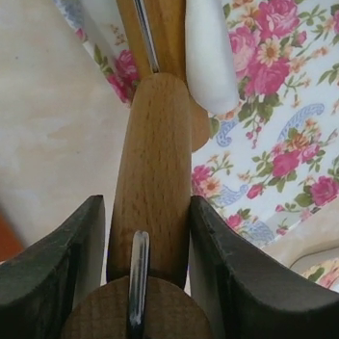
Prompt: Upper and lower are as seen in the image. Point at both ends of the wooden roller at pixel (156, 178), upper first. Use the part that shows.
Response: (160, 73) and (153, 286)

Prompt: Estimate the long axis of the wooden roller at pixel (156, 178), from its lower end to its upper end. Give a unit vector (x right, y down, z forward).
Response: x=0.00, y=-0.74, z=0.68

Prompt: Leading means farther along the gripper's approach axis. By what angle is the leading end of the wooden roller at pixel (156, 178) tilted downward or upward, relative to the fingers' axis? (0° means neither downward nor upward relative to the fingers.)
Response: Downward by 5°

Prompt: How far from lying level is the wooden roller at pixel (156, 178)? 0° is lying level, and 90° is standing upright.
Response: 64°

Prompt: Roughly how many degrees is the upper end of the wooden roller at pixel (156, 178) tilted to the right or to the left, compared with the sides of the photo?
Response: To the right by 2°

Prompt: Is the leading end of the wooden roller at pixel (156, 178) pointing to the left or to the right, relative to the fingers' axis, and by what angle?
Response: To the right by 2°

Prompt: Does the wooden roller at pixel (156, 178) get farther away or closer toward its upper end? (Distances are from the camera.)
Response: Farther away

